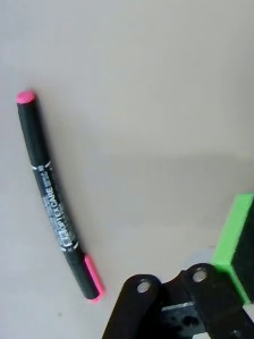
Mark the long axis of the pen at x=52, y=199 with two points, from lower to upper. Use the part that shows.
x=95, y=301 and x=24, y=91
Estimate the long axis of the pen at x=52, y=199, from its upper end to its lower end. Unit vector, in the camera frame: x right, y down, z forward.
x=0.15, y=0.81, z=0.57
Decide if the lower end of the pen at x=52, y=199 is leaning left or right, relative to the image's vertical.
Right
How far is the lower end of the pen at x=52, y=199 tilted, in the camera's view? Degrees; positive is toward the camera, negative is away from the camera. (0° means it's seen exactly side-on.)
-38
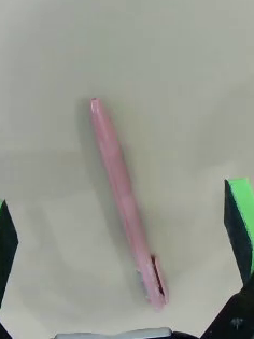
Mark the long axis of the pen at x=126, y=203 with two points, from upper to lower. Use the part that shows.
x=93, y=98 and x=160, y=308
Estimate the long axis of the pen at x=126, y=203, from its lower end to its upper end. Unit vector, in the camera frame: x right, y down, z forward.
x=-0.24, y=-0.81, z=-0.53
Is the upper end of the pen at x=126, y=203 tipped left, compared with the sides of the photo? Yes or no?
Yes
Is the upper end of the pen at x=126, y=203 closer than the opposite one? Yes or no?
Yes
